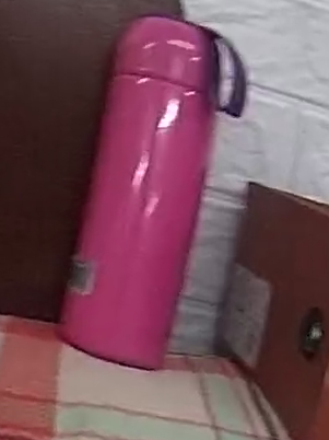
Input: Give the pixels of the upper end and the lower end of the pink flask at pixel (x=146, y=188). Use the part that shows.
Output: (x=178, y=18) and (x=103, y=358)
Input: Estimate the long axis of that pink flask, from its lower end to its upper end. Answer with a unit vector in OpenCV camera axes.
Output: [0.27, -0.96, 0.08]
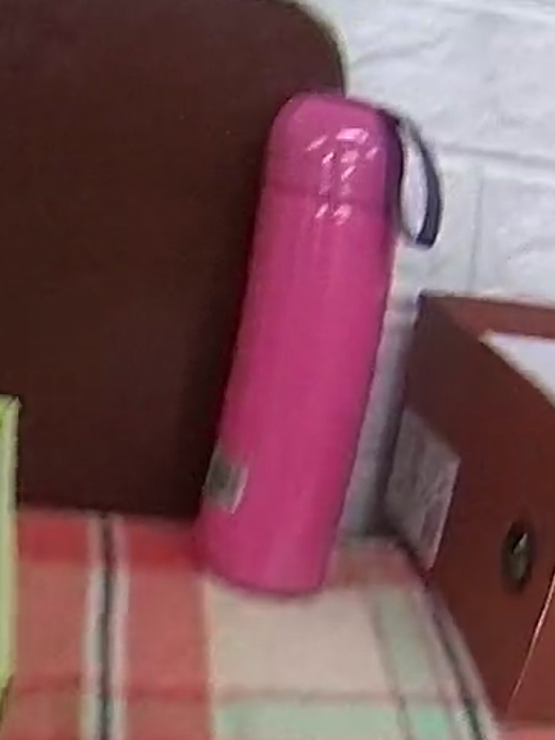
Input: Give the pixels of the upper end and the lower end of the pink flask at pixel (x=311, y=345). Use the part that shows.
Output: (x=342, y=96) and (x=255, y=590)
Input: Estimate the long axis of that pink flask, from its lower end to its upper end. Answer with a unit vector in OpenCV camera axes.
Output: [0.21, -0.97, -0.10]
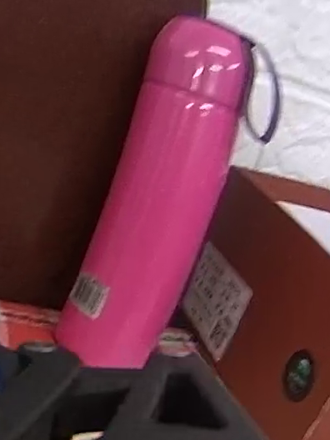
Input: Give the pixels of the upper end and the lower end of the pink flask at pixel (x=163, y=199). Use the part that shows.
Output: (x=210, y=21) and (x=92, y=369)
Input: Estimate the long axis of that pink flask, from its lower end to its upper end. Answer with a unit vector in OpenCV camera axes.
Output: [0.36, -0.93, -0.11]
